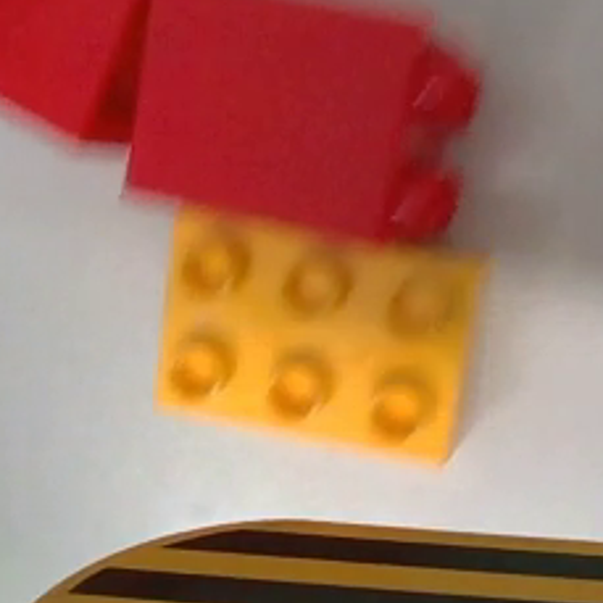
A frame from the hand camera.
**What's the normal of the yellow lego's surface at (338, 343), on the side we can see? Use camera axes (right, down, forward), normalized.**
(-0.30, 0.11, -0.95)

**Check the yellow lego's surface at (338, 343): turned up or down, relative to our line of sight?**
down

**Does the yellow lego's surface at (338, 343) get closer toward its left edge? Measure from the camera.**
no

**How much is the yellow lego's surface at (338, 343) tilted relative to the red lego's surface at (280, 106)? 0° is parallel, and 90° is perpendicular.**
1 degree

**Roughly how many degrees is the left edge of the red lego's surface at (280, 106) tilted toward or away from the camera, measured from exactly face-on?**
away by 18 degrees

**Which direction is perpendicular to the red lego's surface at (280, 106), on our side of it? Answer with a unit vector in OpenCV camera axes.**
(-0.29, 0.11, -0.95)

